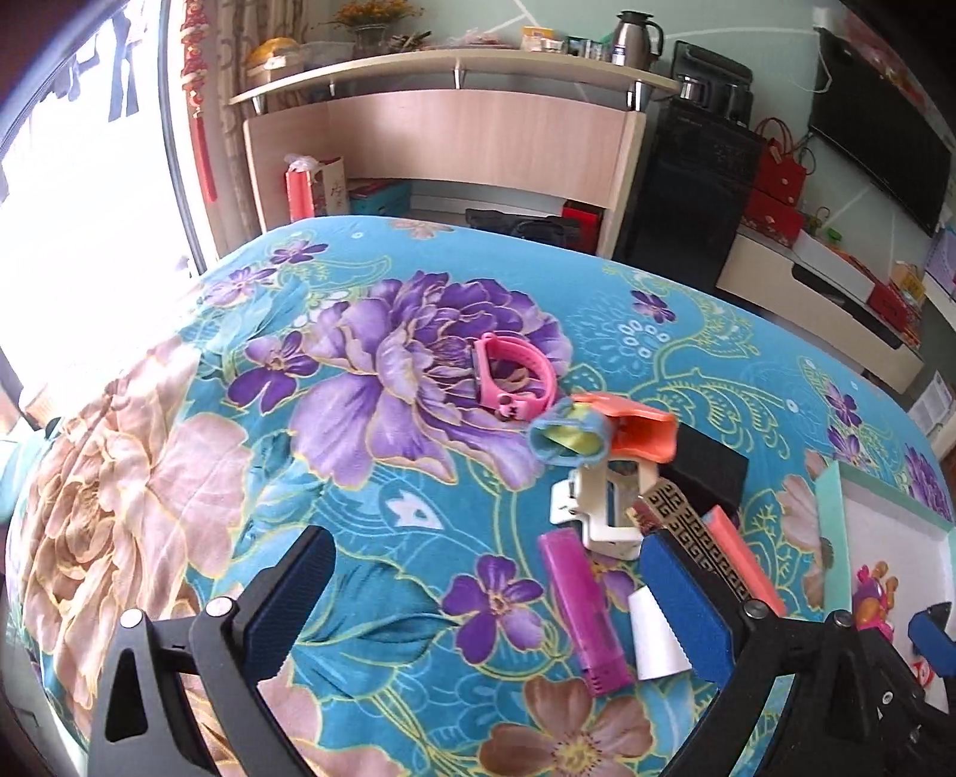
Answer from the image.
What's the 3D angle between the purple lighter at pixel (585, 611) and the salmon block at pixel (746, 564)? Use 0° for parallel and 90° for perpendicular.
14 deg
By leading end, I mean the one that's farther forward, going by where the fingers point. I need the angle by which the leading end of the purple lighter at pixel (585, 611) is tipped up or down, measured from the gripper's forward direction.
36 deg up
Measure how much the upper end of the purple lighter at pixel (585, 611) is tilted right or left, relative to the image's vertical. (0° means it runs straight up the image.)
19 deg left
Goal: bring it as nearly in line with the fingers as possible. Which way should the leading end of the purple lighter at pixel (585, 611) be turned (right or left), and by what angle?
Turn it 17 deg right
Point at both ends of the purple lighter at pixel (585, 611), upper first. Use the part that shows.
(556, 529) and (613, 692)
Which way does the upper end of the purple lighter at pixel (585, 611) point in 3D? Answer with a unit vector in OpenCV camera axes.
(-0.23, -0.70, 0.67)
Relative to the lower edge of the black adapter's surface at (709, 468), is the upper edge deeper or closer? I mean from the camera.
Deeper
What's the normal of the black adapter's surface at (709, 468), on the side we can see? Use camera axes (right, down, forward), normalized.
(-0.01, -0.70, -0.71)
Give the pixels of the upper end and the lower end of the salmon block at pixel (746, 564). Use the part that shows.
(707, 512) and (781, 617)
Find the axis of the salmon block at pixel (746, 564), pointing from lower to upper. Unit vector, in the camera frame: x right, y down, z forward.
(-0.45, -0.64, 0.62)
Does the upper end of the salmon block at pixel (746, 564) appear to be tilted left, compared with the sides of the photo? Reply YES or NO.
YES
